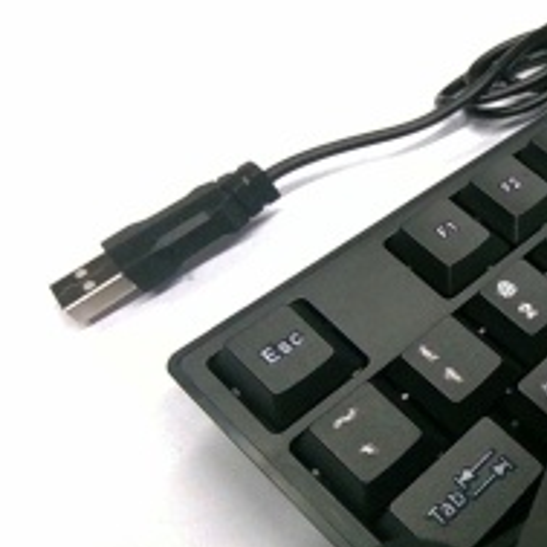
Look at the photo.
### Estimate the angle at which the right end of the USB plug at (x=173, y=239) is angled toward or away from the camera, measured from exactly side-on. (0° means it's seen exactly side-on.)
away from the camera by 3°

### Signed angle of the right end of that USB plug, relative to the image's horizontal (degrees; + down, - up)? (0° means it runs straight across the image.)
-34

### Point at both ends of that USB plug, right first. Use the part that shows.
(x=267, y=175) and (x=66, y=311)

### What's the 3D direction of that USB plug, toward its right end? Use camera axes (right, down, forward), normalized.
[0.75, -0.65, 0.12]

